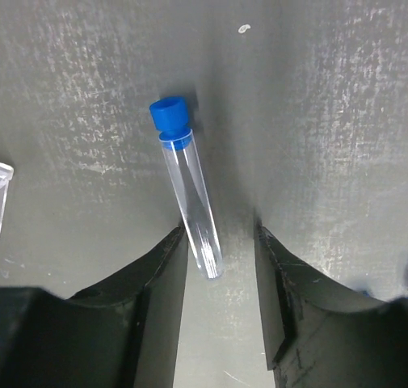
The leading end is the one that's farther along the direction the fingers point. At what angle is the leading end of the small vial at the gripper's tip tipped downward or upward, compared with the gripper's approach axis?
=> 75 deg upward
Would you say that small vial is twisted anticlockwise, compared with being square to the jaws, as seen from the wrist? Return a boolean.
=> true
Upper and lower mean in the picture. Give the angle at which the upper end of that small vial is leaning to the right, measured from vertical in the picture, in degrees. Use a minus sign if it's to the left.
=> -14
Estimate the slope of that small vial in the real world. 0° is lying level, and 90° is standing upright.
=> 4 deg
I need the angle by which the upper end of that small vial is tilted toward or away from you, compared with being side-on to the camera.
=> 36 deg toward me
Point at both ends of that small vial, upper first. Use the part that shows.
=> (x=167, y=97) and (x=213, y=278)
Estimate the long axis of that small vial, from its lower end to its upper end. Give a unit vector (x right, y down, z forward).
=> (-0.19, -0.81, -0.56)
